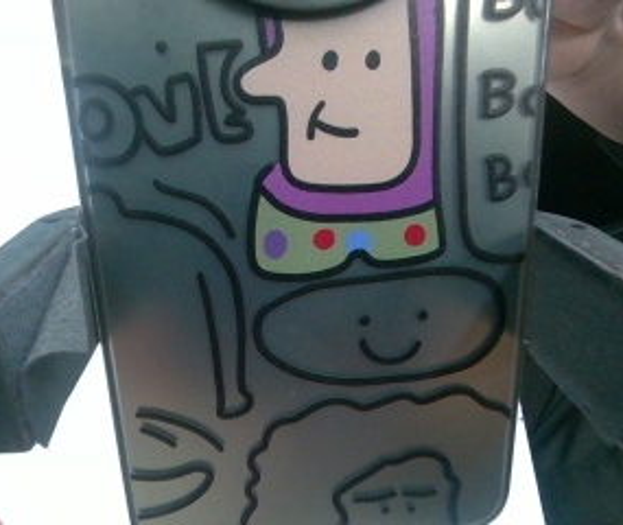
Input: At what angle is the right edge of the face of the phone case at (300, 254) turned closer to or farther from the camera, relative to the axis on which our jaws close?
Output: farther by 5 degrees
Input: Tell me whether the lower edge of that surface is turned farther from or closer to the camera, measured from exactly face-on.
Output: farther
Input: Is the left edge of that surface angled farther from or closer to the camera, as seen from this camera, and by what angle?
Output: closer by 7 degrees
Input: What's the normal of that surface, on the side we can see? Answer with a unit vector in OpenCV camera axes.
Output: [0.14, 0.24, -0.96]
